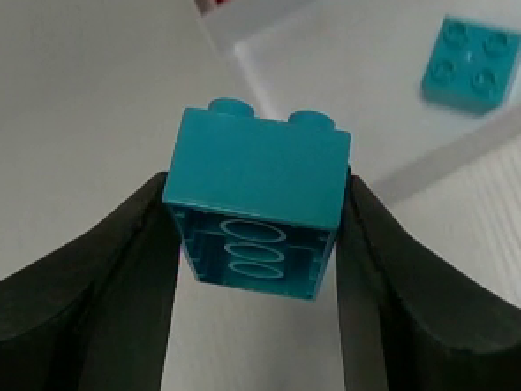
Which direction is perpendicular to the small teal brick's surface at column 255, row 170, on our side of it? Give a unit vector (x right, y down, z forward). x=0.01, y=-0.28, z=-0.96
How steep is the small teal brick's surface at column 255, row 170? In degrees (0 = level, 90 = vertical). 21°
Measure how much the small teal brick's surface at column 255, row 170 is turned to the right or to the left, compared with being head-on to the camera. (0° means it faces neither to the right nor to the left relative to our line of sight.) 0°
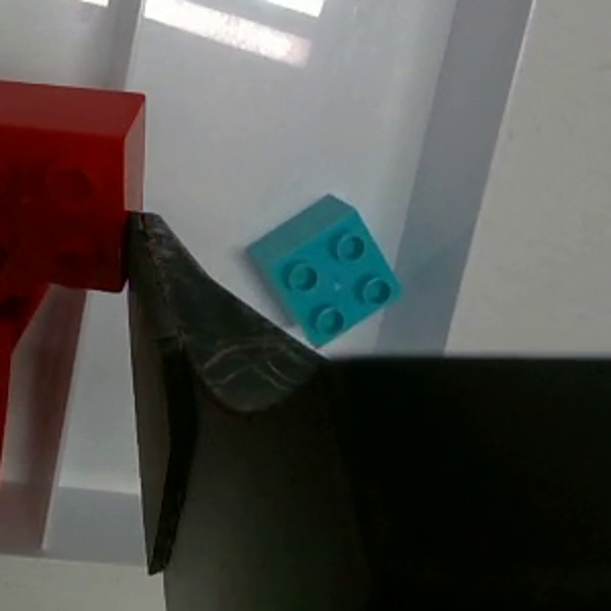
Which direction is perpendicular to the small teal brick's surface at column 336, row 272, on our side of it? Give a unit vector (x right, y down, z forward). x=0.29, y=0.30, z=-0.91
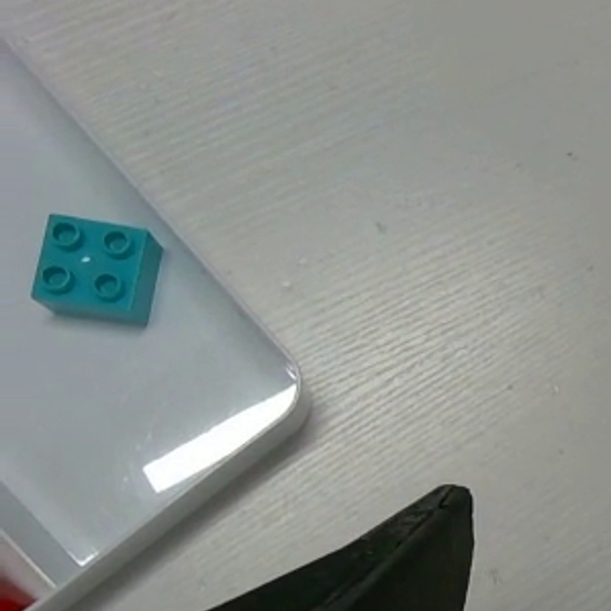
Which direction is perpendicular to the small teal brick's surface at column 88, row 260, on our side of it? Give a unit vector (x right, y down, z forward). x=-0.04, y=-0.26, z=-0.96
